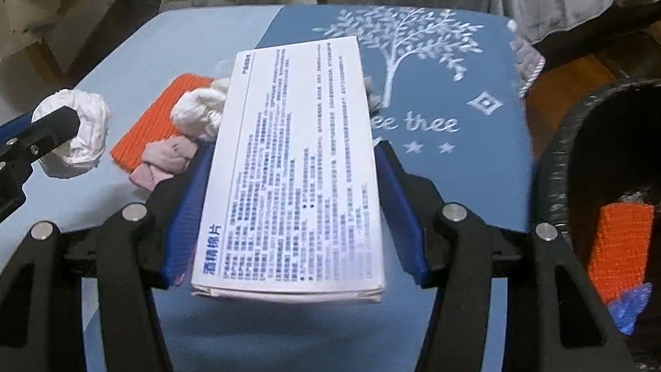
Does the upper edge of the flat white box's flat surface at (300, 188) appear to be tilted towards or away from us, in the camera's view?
Away from us

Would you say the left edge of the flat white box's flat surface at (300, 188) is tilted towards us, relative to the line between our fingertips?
No

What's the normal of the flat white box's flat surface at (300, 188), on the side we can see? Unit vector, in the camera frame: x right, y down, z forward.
[-0.06, -0.42, -0.90]

